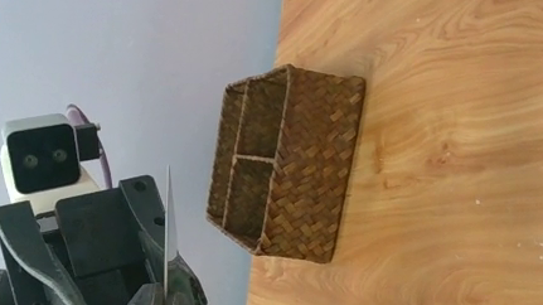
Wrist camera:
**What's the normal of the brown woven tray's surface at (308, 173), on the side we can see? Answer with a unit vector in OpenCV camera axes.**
[0.33, 0.03, -0.94]

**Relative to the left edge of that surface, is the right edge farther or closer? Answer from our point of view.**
farther

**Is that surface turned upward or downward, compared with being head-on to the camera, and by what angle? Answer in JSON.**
{"direction": "down", "degrees": 5}

